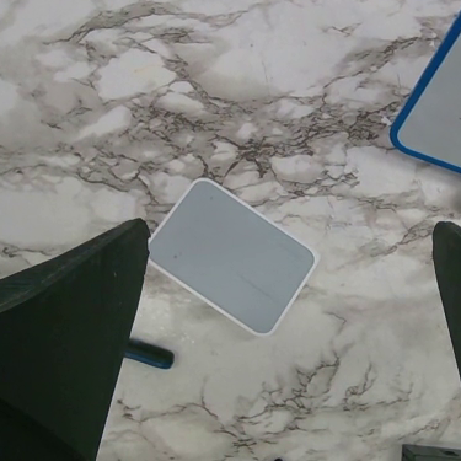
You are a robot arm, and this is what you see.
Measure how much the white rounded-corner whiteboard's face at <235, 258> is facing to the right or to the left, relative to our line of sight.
to the left by 1°
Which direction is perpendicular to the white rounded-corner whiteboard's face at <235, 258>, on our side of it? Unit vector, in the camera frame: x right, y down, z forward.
x=-0.02, y=-0.14, z=-0.99
